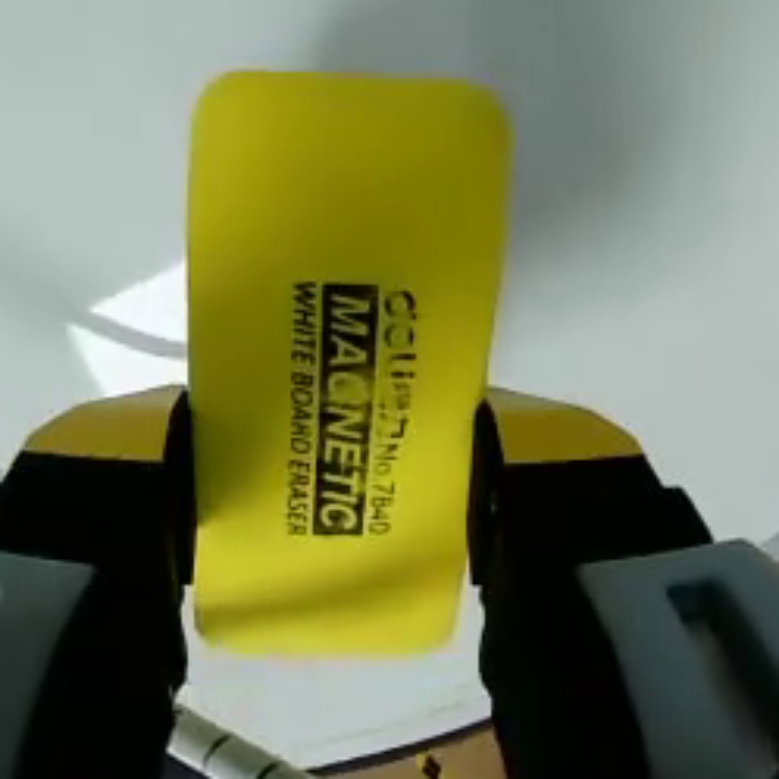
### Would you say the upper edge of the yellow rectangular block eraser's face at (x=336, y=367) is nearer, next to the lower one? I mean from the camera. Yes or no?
Yes

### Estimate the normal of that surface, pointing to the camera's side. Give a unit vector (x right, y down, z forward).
[0.10, 0.33, -0.94]

